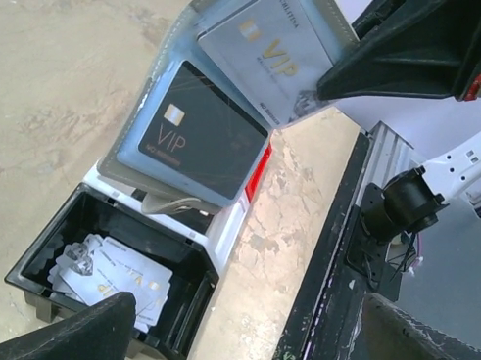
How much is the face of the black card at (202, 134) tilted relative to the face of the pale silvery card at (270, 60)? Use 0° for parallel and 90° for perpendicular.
40 degrees
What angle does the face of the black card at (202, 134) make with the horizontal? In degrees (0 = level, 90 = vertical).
53 degrees
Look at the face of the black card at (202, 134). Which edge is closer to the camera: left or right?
Left
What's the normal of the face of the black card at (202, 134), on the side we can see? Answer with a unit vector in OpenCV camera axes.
(0.64, 0.31, -0.71)
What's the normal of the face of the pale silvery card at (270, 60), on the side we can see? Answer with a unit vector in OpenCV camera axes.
(0.14, 0.78, -0.61)
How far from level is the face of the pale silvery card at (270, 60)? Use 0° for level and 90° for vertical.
86 degrees
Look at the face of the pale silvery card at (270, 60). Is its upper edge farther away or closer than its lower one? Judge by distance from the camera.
Closer
